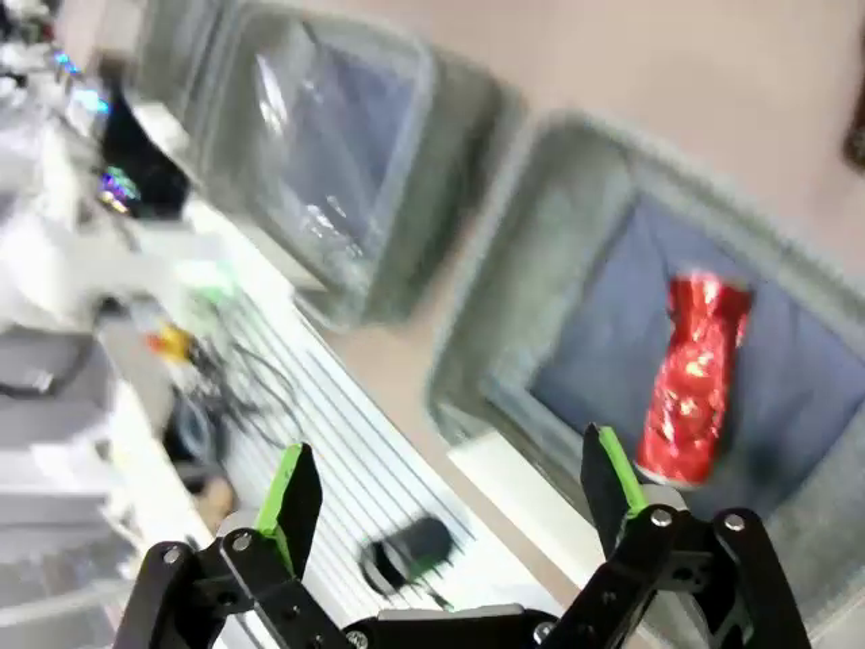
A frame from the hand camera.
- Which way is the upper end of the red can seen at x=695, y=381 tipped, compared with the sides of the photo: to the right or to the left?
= Right.
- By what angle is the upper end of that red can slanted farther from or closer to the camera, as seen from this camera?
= 8° closer.
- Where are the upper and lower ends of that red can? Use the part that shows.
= x=719, y=276 and x=664, y=483
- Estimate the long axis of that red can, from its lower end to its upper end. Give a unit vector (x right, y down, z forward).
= [0.18, -0.97, -0.14]
